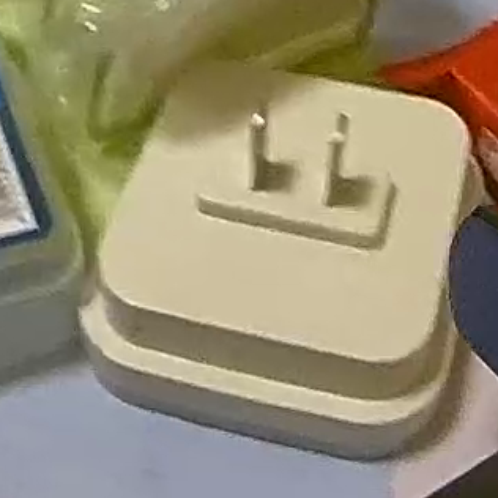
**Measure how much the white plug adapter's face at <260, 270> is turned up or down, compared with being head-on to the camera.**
29° up.

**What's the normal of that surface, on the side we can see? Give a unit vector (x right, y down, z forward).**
x=0.00, y=-0.51, z=-0.86

